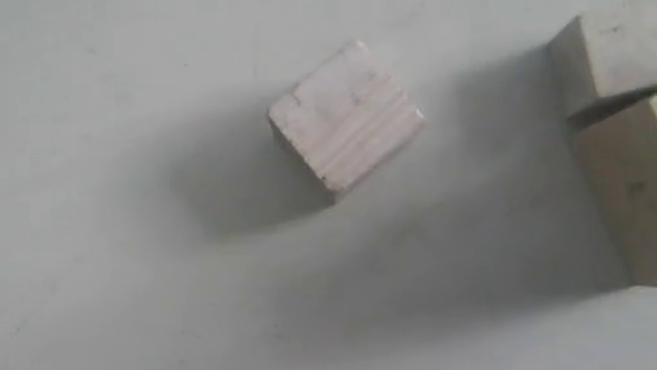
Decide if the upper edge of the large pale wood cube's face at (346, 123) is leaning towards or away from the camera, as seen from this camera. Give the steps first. Normal (right, down, forward): x=0.02, y=-0.13, z=-0.99
Result: away
